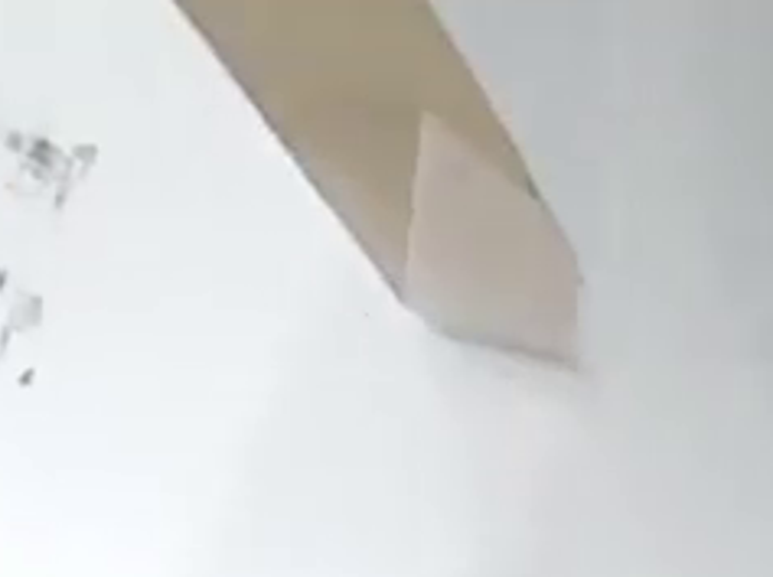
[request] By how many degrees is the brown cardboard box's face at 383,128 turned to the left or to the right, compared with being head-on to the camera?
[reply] 3° to the right
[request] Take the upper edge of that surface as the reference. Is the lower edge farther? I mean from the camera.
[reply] yep
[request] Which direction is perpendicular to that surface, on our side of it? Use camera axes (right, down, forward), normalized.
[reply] [0.03, 0.86, -0.51]
